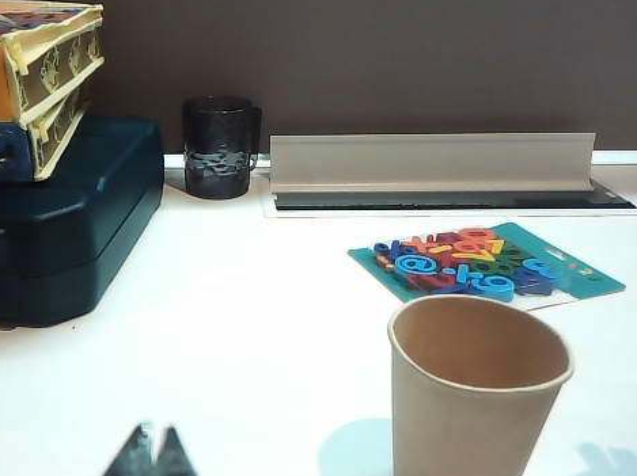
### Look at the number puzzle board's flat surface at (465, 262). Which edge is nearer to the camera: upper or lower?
the lower edge

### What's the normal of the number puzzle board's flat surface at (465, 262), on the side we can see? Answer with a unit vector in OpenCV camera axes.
(0.06, -0.90, -0.43)

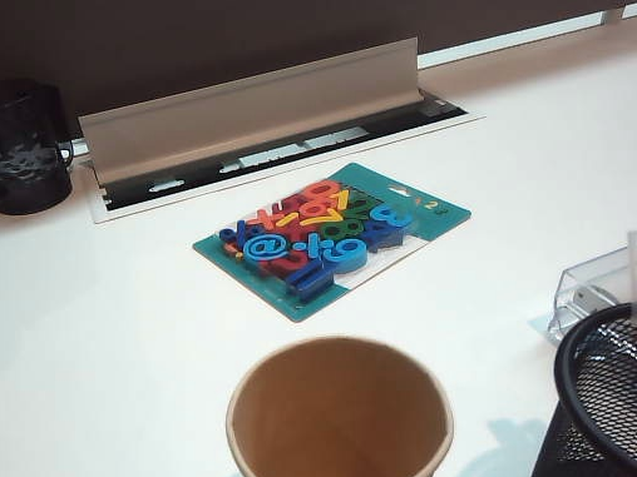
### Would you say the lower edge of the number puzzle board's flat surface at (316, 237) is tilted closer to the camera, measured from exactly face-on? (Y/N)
Y

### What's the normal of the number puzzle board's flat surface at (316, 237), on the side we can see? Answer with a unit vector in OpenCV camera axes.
(-0.04, -0.83, -0.56)

